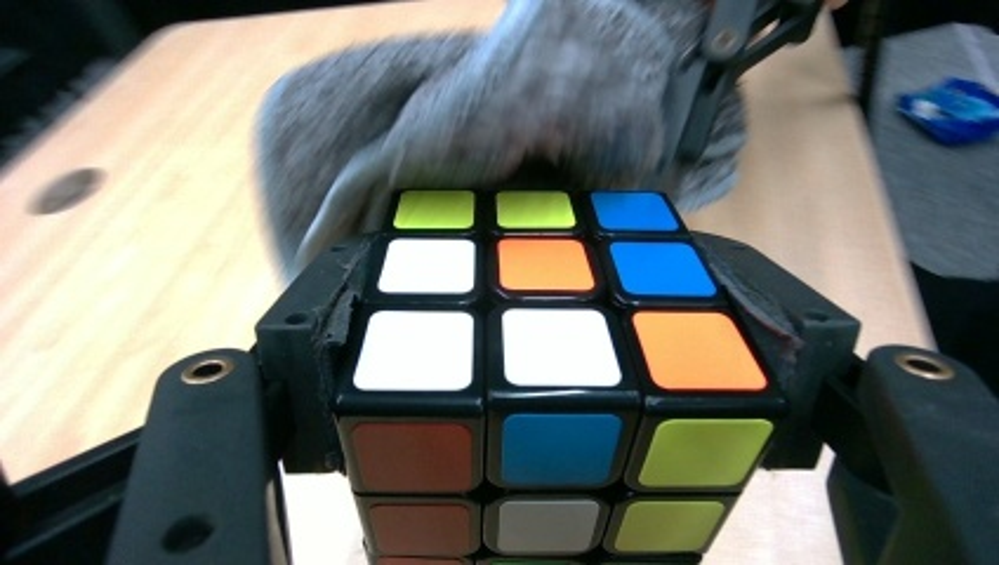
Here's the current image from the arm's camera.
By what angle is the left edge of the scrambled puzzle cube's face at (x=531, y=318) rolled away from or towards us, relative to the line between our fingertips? 0 deg
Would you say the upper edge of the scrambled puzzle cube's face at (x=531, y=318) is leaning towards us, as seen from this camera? nope
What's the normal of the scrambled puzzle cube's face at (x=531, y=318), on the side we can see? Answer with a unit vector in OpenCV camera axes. (0.00, -0.76, -0.65)
